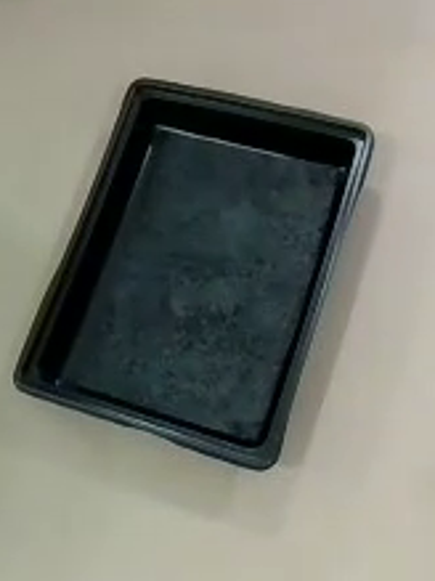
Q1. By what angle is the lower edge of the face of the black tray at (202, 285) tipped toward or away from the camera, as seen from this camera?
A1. 23° toward.

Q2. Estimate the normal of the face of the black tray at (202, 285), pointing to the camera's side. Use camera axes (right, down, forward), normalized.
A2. (-0.09, -0.38, -0.92)

